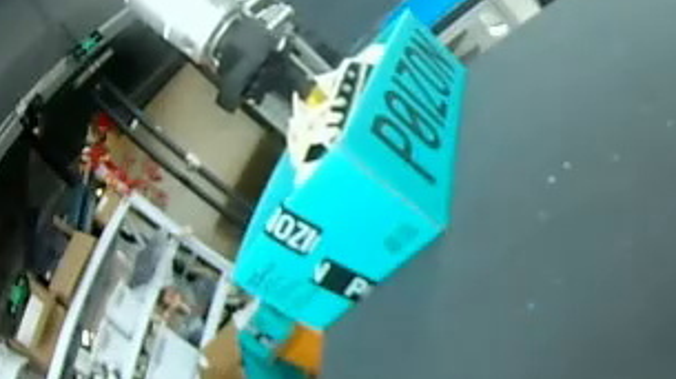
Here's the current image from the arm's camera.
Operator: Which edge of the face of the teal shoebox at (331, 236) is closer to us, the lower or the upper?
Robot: The upper edge
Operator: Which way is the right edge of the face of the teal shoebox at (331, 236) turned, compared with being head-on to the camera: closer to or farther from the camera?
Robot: Closer to the camera
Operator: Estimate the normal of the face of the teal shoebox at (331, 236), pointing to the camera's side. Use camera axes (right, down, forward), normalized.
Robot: (-0.22, 0.62, -0.75)
